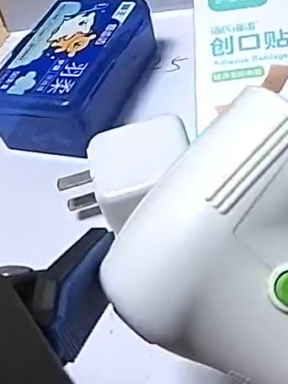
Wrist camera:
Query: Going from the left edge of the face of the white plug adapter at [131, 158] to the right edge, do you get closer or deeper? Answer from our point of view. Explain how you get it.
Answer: Normal (right, down, forward): (-0.28, -0.58, -0.76)
Result: closer
